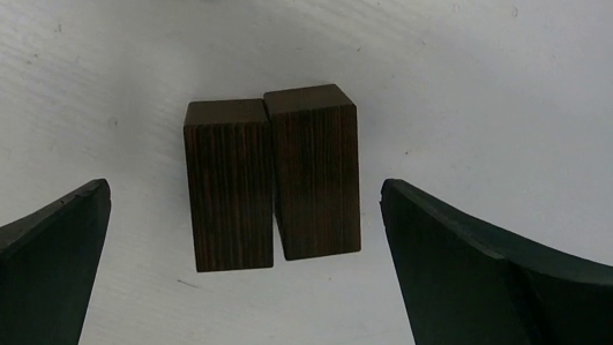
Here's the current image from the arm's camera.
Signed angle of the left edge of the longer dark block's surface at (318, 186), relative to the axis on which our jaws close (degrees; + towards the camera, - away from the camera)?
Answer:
3
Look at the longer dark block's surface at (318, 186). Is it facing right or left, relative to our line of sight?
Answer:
right
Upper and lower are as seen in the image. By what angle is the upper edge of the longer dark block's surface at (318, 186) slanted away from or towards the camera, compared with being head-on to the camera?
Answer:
towards by 27 degrees
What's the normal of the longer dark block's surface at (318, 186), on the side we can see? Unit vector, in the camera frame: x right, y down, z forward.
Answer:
(0.16, 0.42, -0.89)
